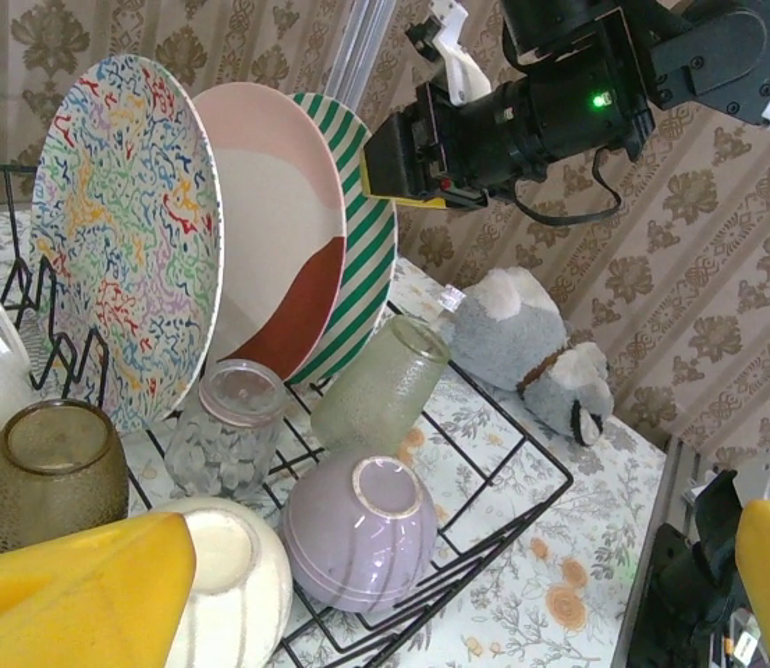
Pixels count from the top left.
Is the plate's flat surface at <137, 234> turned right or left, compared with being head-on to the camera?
left

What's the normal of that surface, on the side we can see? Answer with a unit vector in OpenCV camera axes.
x=-0.63, y=0.05, z=-0.77

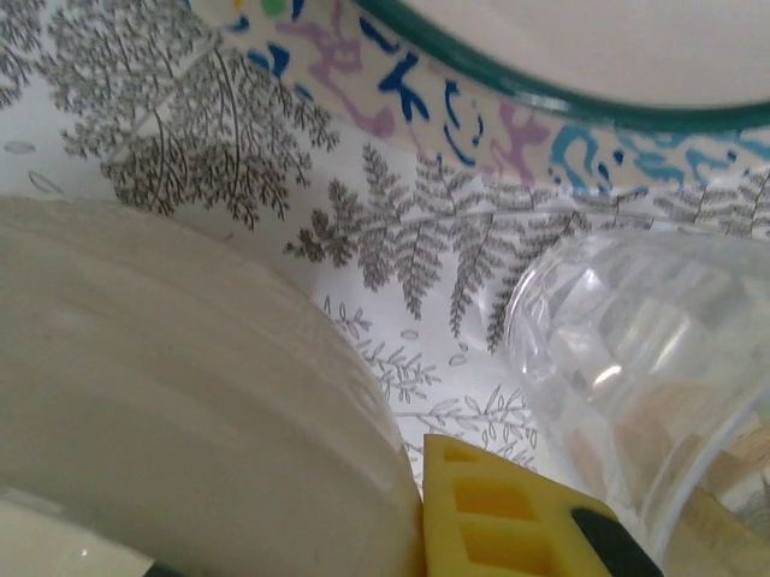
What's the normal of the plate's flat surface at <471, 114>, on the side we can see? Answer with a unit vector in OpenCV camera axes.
x=0.13, y=0.34, z=-0.93

